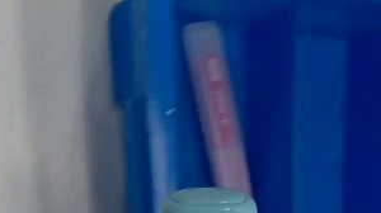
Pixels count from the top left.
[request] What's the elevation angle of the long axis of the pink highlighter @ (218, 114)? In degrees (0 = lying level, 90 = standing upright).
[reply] 0 deg.
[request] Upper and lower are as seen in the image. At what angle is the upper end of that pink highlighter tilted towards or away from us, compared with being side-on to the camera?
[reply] 0 deg.
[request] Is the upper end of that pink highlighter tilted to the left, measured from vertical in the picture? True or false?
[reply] True.
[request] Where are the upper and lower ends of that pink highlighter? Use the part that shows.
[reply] (200, 21) and (234, 199)
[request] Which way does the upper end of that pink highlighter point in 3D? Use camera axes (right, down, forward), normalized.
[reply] [-0.20, -0.98, 0.03]
